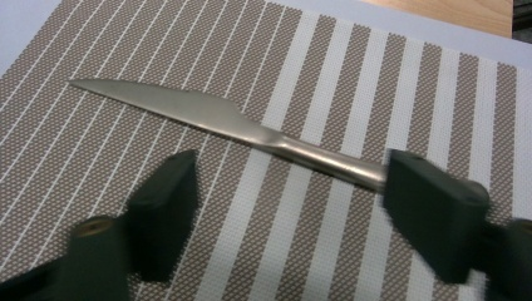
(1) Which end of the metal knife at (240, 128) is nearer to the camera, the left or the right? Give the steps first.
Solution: Ends: right (386, 181); left (73, 67)
Axis, left to right (right, down, forward): (0.93, 0.35, -0.10)
Result: The right end.
